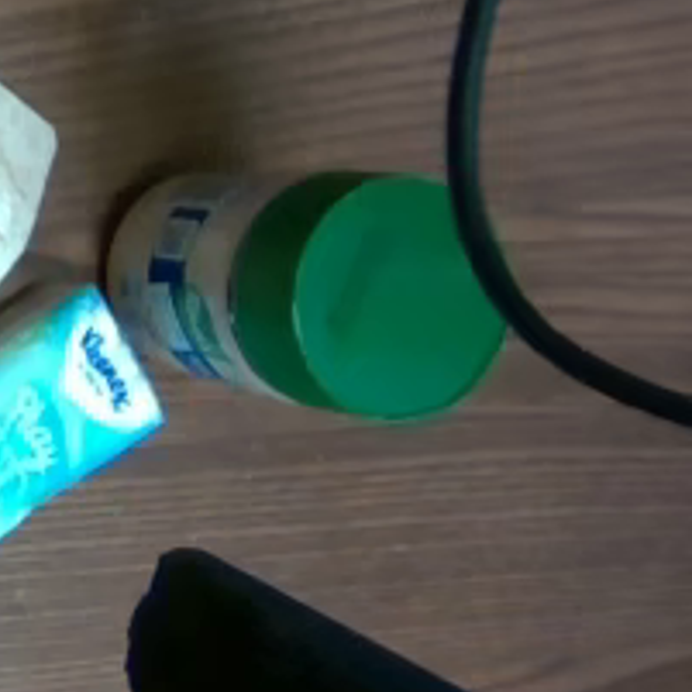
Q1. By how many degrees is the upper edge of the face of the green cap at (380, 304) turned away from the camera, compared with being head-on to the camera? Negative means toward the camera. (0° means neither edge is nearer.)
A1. -7

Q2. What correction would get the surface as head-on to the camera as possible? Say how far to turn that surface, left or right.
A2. turn it 42° left

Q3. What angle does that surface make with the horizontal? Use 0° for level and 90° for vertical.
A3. 2°

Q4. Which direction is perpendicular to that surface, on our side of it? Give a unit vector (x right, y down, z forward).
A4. [0.65, 0.12, -0.75]

